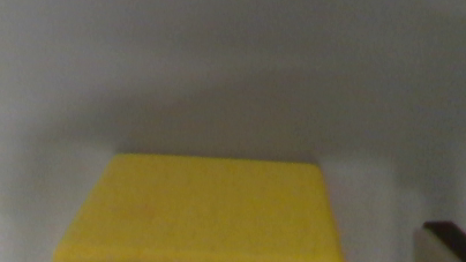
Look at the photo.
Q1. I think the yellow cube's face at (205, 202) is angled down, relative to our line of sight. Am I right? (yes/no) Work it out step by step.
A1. Normal (right, down, forward): x=0.02, y=-0.94, z=-0.34
Result: No.

